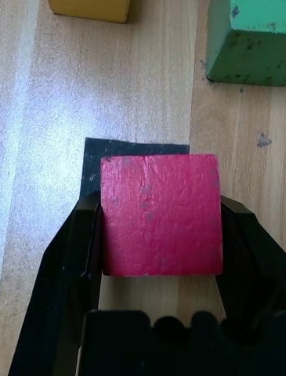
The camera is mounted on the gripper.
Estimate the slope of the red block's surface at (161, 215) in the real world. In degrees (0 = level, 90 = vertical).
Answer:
7 deg
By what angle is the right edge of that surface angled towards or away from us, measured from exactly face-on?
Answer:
3 deg away from us
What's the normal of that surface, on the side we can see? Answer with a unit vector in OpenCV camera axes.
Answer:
(0.00, -0.06, -1.00)
